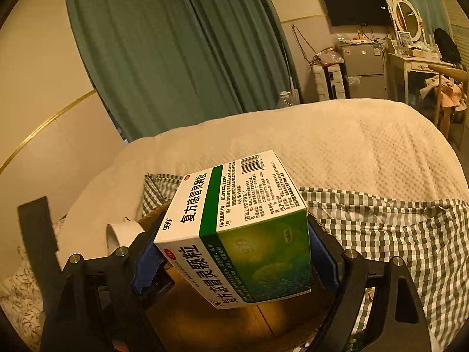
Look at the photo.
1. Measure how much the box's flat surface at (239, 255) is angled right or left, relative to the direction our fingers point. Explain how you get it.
Normal (right, down, forward): x=-0.03, y=0.43, z=-0.90
Fingers: x=0.01, y=-0.31, z=0.95
Result: 1 degree left.
